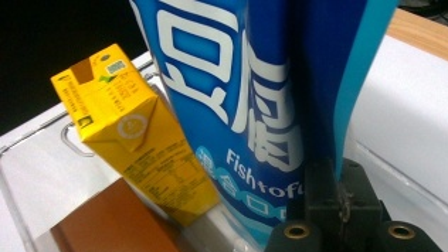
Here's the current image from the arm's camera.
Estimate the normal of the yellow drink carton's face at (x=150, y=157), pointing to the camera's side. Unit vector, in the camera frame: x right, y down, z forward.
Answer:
x=0.46, y=0.54, z=-0.71
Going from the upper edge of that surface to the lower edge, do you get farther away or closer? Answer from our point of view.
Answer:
Farther away
